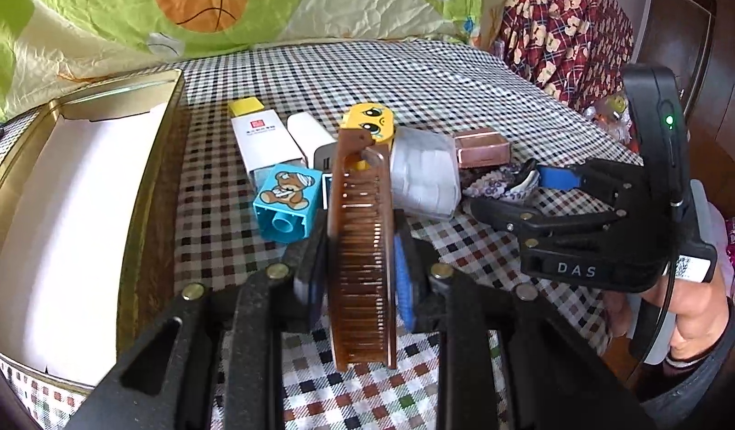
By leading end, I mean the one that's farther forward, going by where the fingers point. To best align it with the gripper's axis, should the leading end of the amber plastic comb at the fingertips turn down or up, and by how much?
turn it 49 deg down
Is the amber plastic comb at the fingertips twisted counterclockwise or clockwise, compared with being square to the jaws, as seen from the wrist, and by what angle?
1 deg clockwise
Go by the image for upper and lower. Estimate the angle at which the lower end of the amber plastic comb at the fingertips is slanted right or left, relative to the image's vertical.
0 deg
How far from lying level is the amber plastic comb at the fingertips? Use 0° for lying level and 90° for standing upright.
29 deg
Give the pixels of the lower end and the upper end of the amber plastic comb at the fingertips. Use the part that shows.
(360, 372) and (362, 129)
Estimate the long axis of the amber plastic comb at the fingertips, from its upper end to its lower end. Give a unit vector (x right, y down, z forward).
[0.00, 0.98, -0.20]
